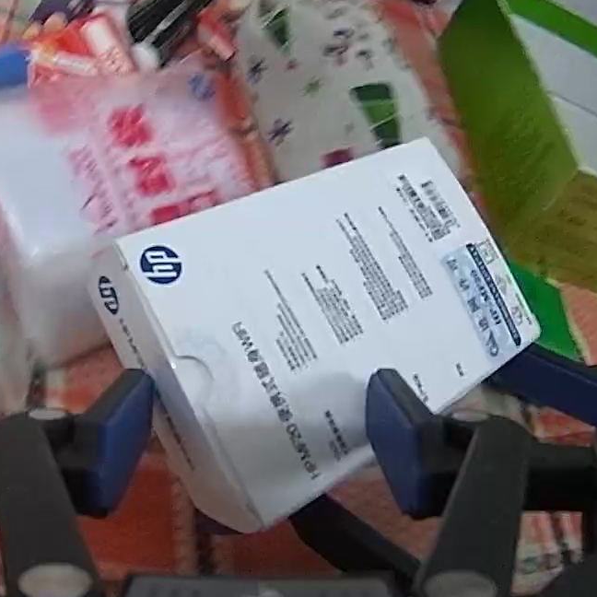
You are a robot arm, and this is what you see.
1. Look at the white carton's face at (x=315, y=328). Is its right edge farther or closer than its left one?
farther
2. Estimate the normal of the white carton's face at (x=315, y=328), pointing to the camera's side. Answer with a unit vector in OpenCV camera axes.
[0.43, -0.26, -0.87]
